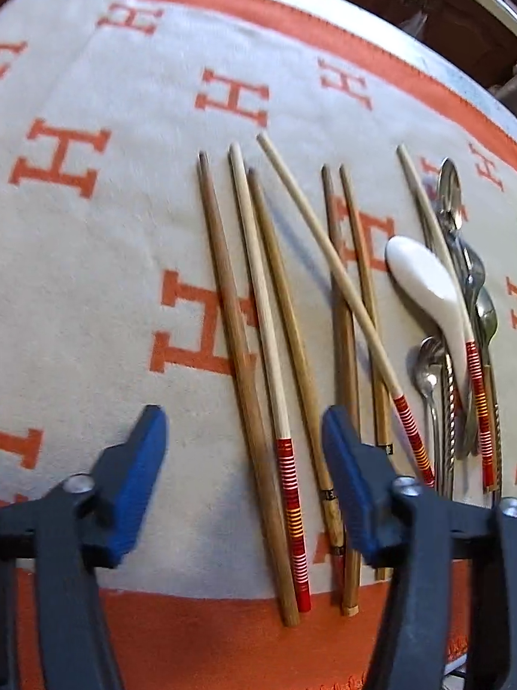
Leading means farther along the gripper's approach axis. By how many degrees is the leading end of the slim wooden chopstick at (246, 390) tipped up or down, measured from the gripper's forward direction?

63 degrees up.

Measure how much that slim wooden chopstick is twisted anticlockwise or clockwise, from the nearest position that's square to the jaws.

12 degrees anticlockwise.

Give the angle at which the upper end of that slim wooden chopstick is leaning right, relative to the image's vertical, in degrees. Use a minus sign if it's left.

-11

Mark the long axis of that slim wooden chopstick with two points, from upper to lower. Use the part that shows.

(201, 151) and (293, 626)

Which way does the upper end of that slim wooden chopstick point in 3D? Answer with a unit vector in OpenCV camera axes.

x=-0.20, y=-0.97, z=0.12

